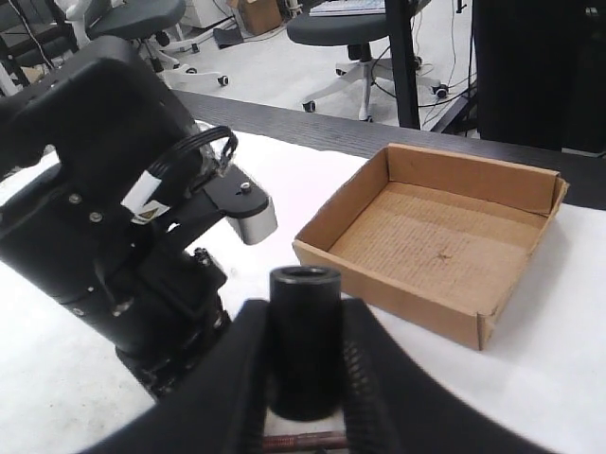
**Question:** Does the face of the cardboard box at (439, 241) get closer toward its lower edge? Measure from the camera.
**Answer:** Yes.

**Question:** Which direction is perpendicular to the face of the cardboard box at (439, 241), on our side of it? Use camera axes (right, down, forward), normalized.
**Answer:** [-0.23, -0.73, -0.64]

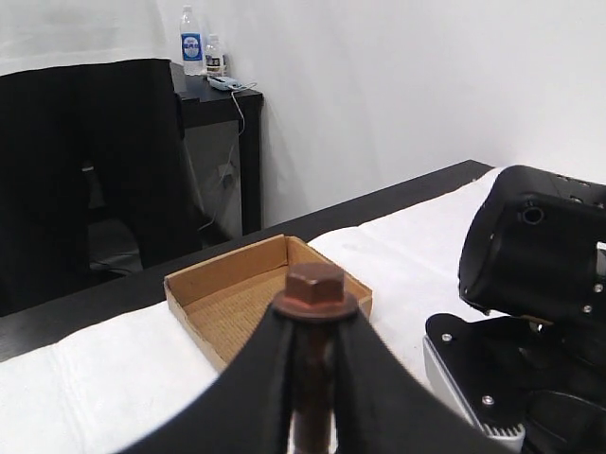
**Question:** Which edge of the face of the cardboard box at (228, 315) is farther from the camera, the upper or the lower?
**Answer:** Upper.

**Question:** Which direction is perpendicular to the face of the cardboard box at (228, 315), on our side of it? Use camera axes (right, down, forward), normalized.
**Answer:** [0.01, -0.88, -0.48]

